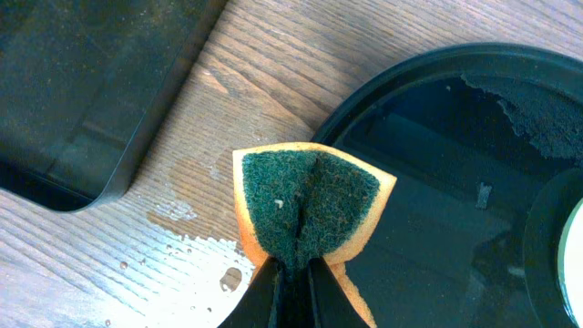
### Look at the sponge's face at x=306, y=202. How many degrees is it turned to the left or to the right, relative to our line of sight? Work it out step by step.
Normal (right, down, forward): x=0.04, y=-0.34, z=-0.94
Result: to the right by 5°

